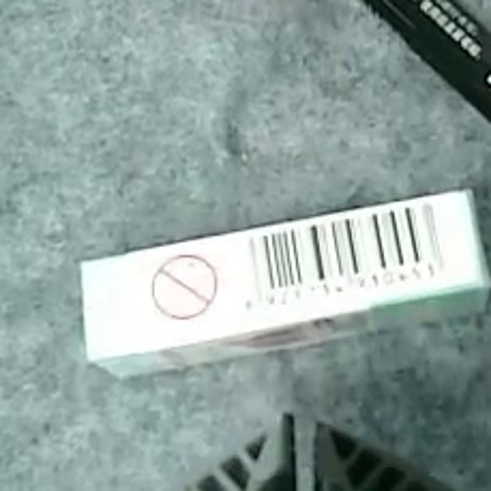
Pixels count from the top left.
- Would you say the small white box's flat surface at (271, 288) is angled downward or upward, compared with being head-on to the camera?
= up
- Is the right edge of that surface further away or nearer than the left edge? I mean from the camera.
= nearer
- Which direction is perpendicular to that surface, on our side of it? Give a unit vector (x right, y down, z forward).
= (-0.19, -0.29, -0.94)
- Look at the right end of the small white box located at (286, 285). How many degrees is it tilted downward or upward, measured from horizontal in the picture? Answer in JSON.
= {"direction": "up", "degrees": 11}
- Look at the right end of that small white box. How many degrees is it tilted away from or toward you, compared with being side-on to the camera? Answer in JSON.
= {"direction": "toward", "degrees": 6}
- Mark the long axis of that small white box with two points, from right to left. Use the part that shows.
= (482, 247) and (82, 324)
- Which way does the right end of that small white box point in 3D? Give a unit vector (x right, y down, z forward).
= (0.97, -0.19, -0.13)
